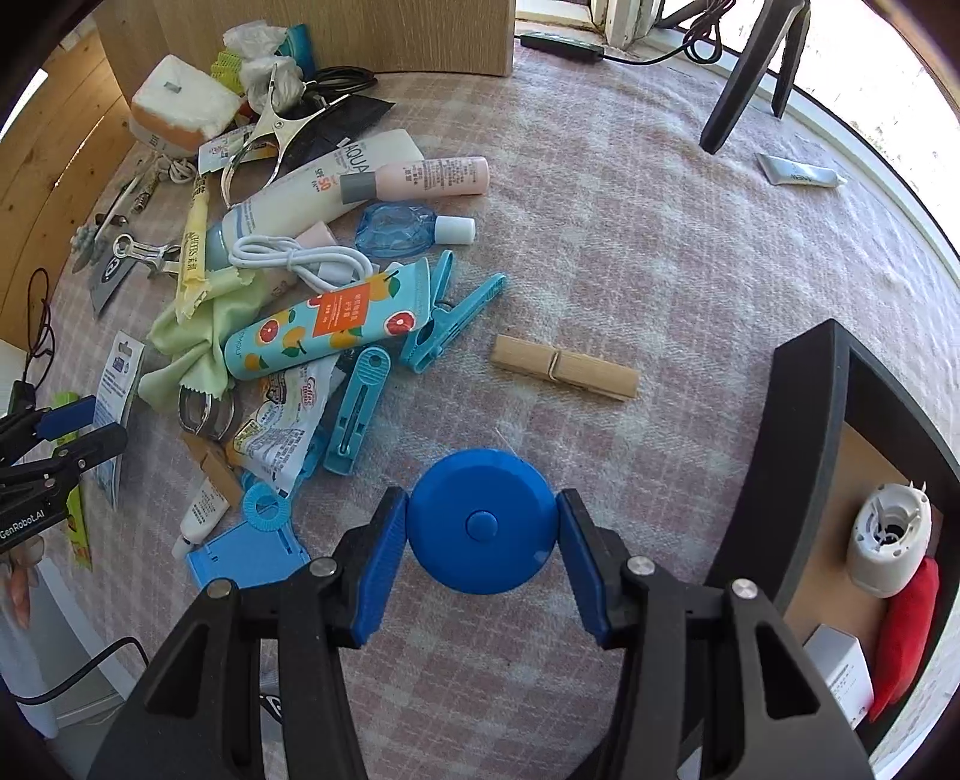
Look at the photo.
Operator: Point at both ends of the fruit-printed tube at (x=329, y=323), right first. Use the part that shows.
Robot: (x=435, y=287) and (x=226, y=365)
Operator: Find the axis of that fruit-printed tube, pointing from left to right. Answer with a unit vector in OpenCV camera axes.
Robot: (0.96, -0.26, -0.04)
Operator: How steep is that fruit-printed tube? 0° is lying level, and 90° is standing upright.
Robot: 1 degree.
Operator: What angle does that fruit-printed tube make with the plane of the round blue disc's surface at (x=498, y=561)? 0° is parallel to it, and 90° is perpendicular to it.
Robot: 3 degrees.
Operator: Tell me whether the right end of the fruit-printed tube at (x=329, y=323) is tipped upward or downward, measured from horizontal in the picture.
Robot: Upward.
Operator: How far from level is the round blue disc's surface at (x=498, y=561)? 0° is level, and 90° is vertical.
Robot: 3 degrees.
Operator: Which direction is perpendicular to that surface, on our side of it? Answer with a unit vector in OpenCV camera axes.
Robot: (-0.03, -0.16, -0.99)
